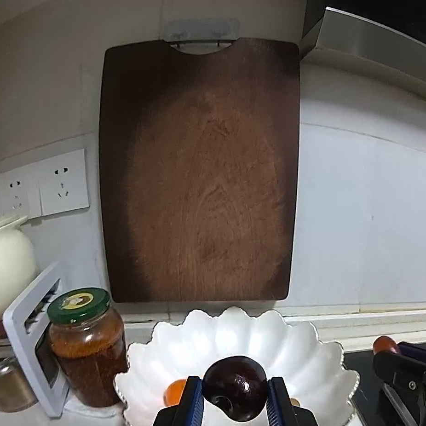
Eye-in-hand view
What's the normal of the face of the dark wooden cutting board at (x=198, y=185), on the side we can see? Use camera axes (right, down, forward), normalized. (0.01, 0.13, -0.99)
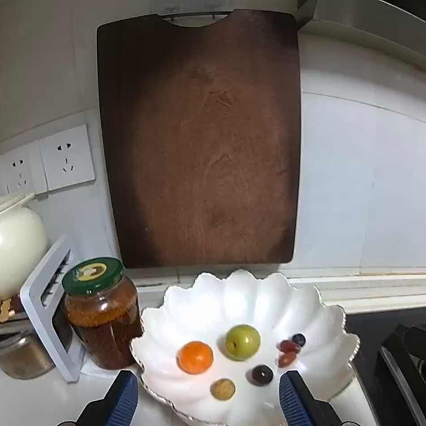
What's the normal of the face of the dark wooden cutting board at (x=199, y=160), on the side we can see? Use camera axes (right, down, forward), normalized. (0.02, 0.28, -0.96)
